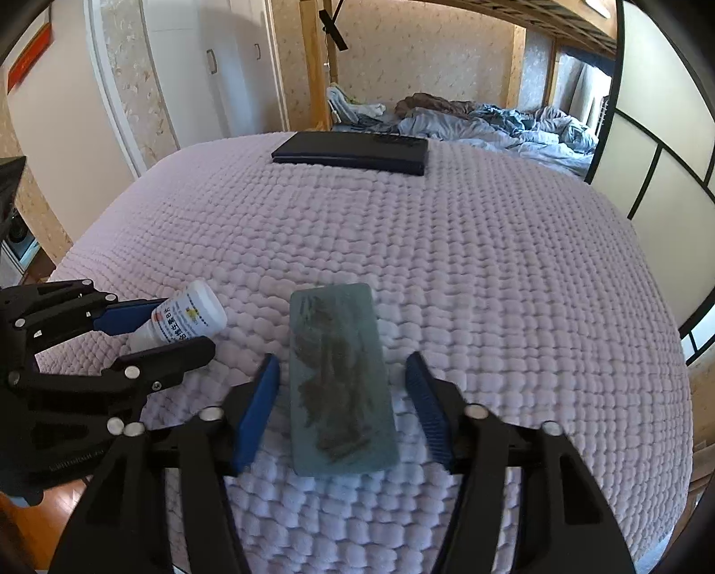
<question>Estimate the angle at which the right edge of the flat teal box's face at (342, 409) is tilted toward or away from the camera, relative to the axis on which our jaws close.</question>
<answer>Away by 1 degree</answer>
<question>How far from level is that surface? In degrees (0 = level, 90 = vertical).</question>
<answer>7 degrees</answer>
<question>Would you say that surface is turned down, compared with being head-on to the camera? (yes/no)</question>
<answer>No</answer>
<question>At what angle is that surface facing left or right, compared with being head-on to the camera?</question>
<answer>Right by 1 degree</answer>
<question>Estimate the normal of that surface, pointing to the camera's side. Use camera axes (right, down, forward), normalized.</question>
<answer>(0.06, -0.58, -0.82)</answer>
